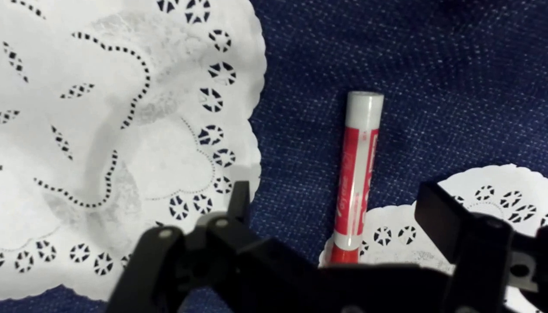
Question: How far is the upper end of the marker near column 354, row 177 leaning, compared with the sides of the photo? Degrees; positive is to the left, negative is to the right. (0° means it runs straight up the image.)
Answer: -7

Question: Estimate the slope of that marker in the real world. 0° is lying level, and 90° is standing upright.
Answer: 1°

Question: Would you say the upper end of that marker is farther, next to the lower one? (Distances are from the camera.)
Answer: no

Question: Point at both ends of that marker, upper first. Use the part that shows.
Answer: column 365, row 91 and column 344, row 265

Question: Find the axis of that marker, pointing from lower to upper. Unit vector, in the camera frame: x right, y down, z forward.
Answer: x=0.04, y=-0.95, z=-0.30

